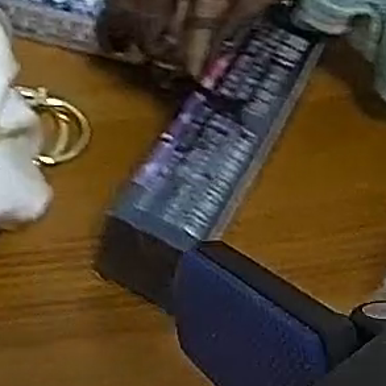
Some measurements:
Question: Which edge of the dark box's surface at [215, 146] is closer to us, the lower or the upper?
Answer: the lower edge

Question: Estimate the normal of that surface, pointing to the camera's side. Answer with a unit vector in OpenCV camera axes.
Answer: (0.27, -0.63, -0.73)

